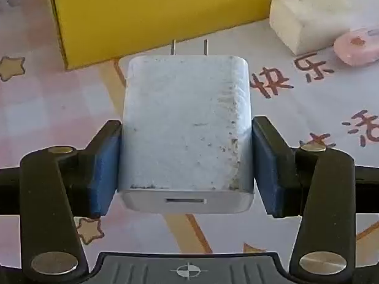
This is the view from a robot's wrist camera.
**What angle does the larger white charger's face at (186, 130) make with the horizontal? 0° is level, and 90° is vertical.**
15°

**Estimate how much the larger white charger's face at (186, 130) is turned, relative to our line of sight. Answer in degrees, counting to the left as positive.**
3

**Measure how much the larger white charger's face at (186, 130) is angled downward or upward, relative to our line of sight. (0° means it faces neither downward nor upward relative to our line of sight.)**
up by 25°

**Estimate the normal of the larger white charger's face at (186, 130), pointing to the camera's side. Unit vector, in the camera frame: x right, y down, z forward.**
[-0.05, -0.40, -0.92]

